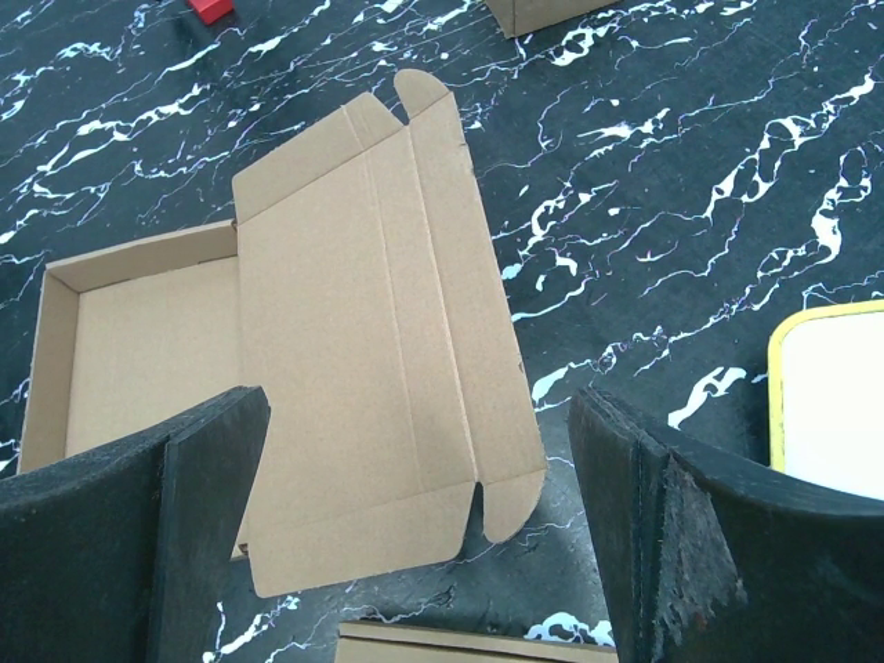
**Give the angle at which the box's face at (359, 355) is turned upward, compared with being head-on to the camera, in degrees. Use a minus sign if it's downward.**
17

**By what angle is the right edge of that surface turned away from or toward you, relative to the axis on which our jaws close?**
Toward by 28 deg

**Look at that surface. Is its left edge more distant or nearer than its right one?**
More distant

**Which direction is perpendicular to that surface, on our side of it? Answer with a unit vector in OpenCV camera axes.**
(-0.45, -0.28, -0.85)

